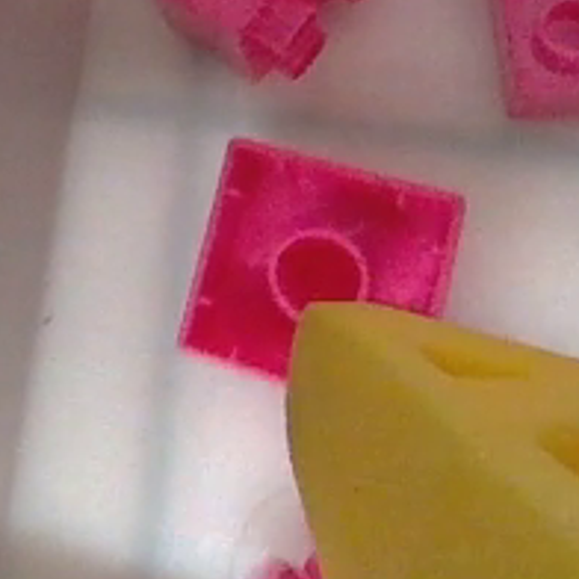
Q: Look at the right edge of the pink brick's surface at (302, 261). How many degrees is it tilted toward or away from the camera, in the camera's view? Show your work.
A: Normal (right, down, forward): x=-0.01, y=0.01, z=-1.00
Result: 0°.
